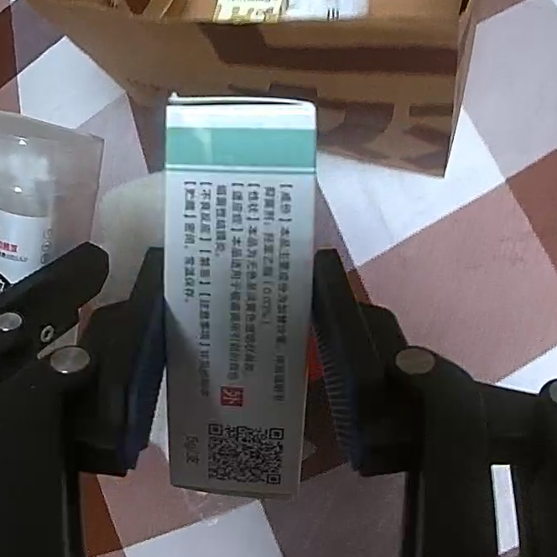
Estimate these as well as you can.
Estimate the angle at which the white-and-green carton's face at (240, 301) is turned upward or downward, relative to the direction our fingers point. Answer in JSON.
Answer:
{"direction": "up", "degrees": 18}
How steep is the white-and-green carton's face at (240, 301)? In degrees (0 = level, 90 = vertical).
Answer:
25°.
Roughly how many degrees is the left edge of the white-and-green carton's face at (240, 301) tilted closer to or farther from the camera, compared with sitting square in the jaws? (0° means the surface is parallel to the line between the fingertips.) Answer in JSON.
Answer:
{"direction": "farther", "degrees": 6}
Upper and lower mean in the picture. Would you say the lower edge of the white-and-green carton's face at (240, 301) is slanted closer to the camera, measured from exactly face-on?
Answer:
No.
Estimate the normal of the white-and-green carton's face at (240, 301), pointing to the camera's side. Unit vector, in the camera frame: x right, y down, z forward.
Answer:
(-0.03, 0.24, -0.97)
